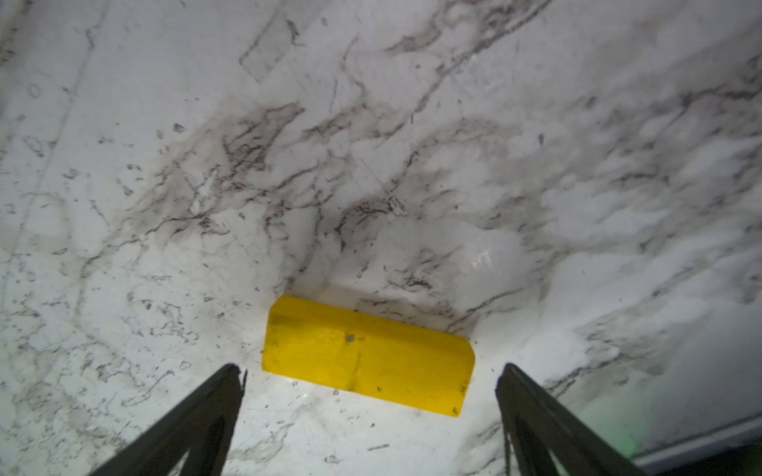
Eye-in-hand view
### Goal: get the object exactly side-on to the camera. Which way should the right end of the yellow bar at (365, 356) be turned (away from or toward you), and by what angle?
turn it toward me by 5°

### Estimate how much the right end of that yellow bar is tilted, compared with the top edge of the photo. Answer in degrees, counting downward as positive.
16

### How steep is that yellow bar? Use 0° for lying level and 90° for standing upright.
0°

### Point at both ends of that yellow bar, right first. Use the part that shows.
(472, 387) and (264, 327)

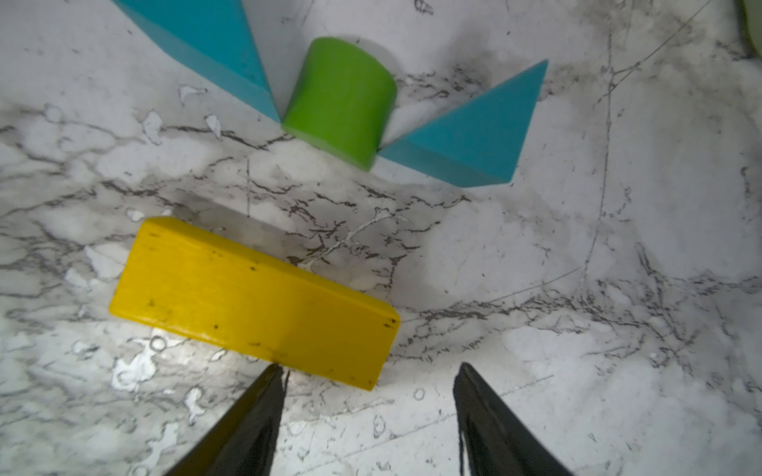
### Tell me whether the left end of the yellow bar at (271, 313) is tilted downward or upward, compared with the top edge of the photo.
upward

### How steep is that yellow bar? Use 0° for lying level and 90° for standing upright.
0°

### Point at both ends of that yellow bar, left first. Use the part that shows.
(120, 257) and (390, 357)

